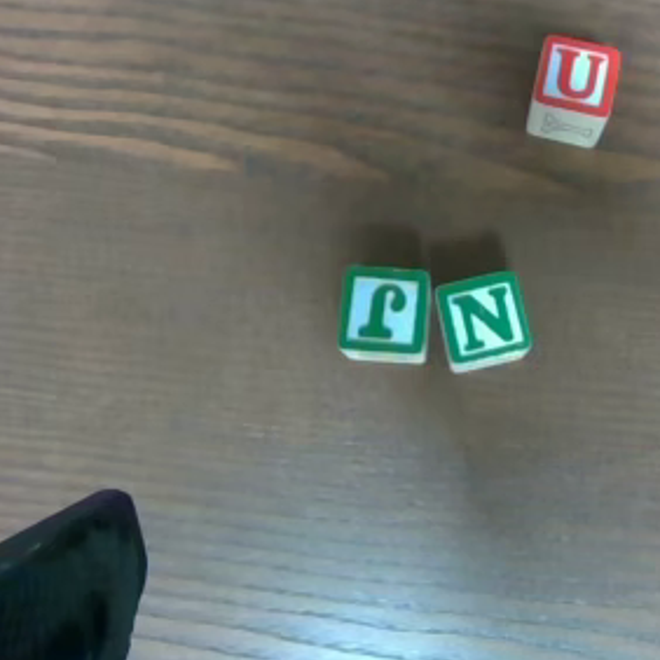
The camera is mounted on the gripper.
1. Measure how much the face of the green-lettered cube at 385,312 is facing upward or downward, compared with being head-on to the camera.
10° upward.
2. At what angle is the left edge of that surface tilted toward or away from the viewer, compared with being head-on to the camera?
5° away from the viewer.
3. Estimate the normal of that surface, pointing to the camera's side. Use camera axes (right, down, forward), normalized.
(-0.16, -0.15, -0.98)
